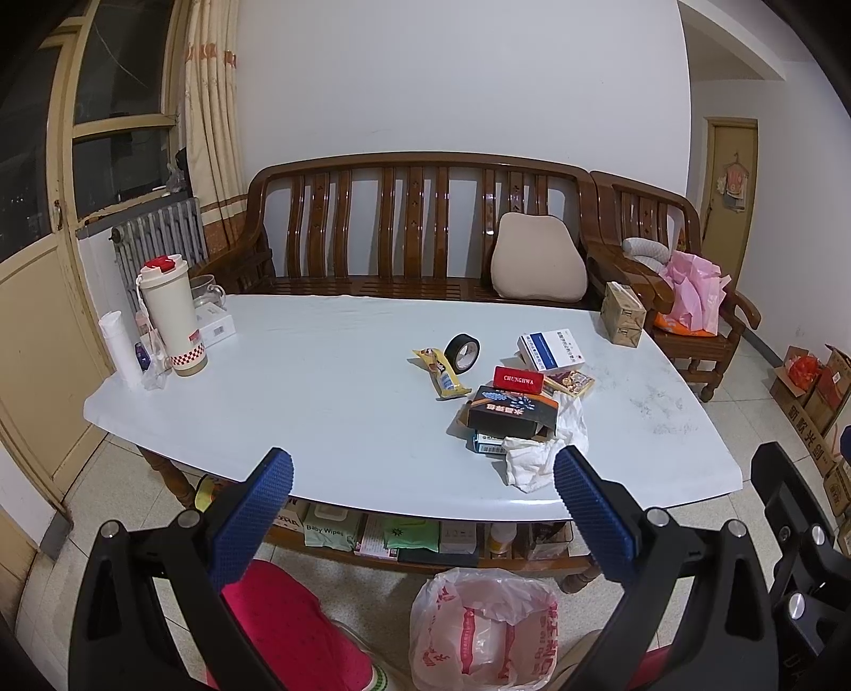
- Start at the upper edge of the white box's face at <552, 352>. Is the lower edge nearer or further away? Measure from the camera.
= nearer
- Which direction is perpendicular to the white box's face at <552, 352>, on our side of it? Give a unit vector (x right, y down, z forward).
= x=0.06, y=-0.57, z=-0.82
